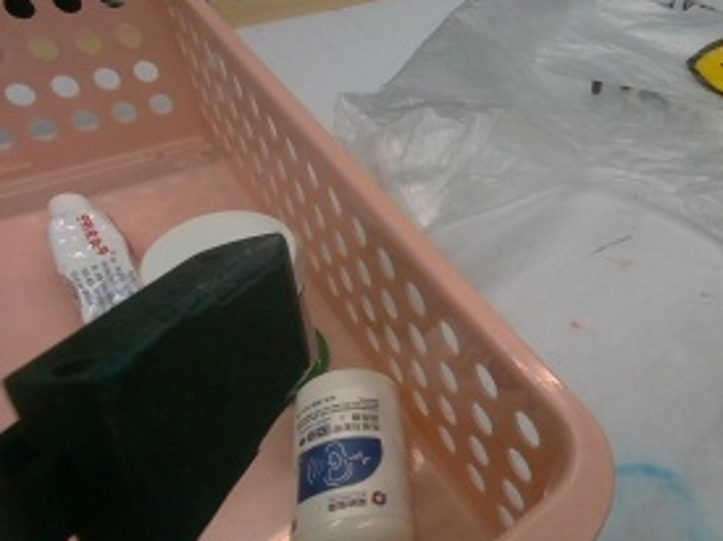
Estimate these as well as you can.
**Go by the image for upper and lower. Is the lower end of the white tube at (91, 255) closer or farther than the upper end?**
Closer

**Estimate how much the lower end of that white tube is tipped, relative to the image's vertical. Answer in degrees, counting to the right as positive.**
24

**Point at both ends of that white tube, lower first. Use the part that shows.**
(117, 313) and (64, 194)

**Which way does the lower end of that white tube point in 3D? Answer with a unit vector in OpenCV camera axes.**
(0.45, 0.63, -0.63)

